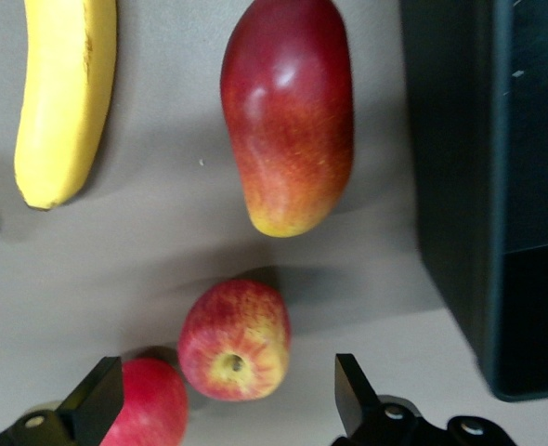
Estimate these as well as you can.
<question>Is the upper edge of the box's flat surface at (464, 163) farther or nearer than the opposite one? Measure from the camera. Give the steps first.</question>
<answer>Normal (right, down, forward): [-0.97, 0.19, 0.14]
Result: Nearer.</answer>
